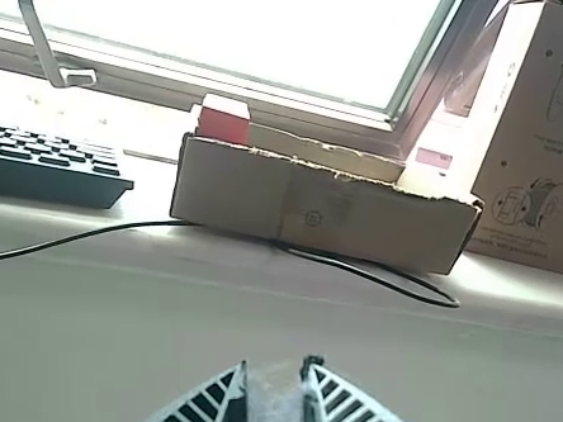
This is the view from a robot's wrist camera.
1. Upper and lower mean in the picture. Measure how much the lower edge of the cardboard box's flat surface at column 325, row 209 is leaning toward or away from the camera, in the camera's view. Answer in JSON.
{"direction": "away", "degrees": 24}
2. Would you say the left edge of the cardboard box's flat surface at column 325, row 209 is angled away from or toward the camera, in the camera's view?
toward
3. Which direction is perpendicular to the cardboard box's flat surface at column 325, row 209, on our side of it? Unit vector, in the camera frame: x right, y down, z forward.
(0.07, 0.40, -0.91)
